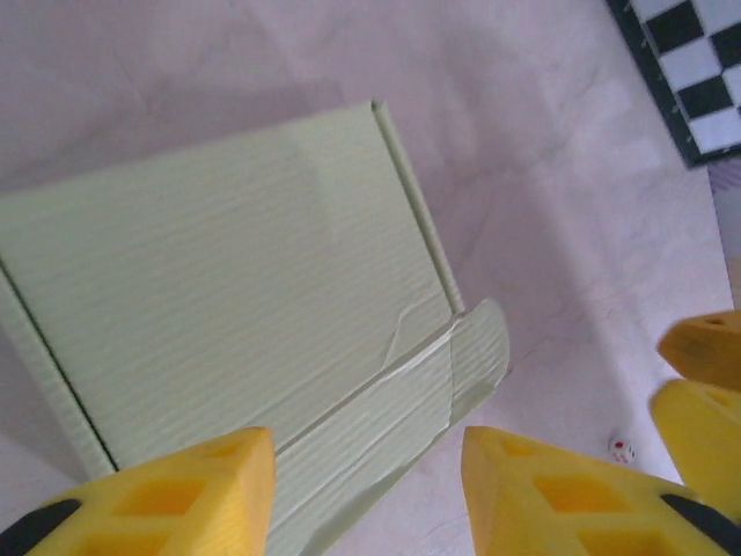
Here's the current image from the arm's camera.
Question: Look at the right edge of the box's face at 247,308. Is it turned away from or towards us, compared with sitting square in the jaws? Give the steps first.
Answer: Normal (right, down, forward): [0.59, -0.11, -0.80]
Line between the fingertips: [1.00, -0.01, 0.01]
Result: Away from us.

